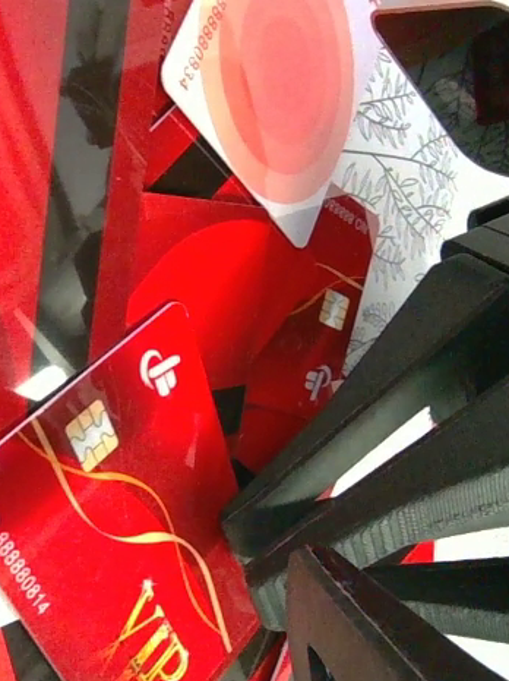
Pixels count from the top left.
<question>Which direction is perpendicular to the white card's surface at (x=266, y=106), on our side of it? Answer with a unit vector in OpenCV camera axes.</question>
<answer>[0.76, 0.14, -0.64]</answer>
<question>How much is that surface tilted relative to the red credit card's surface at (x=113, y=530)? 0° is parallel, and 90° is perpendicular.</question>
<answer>3°</answer>
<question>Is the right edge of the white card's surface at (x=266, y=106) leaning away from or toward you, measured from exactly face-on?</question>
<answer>away from me</answer>
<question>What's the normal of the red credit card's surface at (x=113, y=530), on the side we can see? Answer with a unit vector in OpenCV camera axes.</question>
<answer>[0.78, 0.17, -0.61]</answer>
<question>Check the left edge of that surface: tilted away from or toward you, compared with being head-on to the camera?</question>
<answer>toward me</answer>
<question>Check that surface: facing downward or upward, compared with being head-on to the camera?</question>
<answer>downward</answer>
